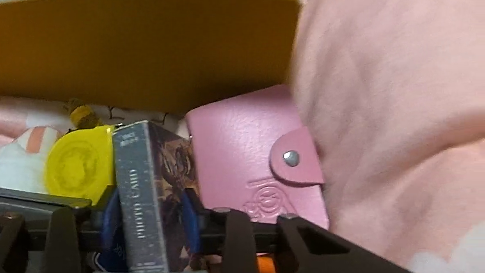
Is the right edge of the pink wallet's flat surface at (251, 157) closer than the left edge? no
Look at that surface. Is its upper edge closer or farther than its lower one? farther
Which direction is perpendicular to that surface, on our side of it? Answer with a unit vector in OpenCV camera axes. (0.28, -0.35, -0.90)
